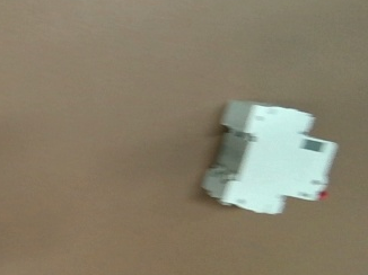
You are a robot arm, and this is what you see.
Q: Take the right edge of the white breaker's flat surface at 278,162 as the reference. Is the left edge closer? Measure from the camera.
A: Yes
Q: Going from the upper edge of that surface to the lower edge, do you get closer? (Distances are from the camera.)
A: No
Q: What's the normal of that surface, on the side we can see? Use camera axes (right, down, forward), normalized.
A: x=0.37, y=0.19, z=-0.91
